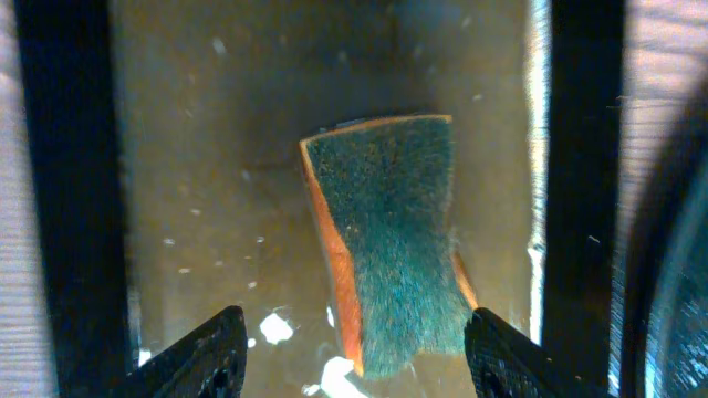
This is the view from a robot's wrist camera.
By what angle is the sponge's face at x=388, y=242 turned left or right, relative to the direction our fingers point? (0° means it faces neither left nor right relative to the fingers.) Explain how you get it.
Normal (right, down, forward): (0.04, 0.06, -1.00)
Fingers: (0.01, -0.44, 0.90)
Result: 3 degrees right

